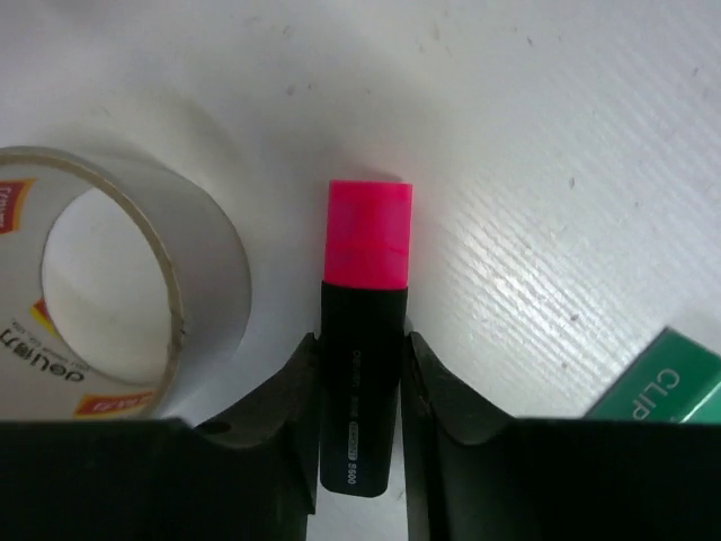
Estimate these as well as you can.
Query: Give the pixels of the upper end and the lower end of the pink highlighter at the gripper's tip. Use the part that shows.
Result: (x=371, y=181) and (x=352, y=495)
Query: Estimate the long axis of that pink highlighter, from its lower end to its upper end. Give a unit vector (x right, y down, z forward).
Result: x=0.06, y=-0.99, z=-0.15
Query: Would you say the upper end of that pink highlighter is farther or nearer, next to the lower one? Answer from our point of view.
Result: Nearer
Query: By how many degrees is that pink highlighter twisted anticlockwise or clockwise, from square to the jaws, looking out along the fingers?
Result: Clockwise by 5°
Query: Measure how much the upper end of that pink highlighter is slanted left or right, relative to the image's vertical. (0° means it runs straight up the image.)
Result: Right by 3°
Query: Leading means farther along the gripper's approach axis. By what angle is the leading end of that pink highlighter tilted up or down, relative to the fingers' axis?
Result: Up by 51°
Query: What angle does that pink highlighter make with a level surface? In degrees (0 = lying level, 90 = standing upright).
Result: 1°
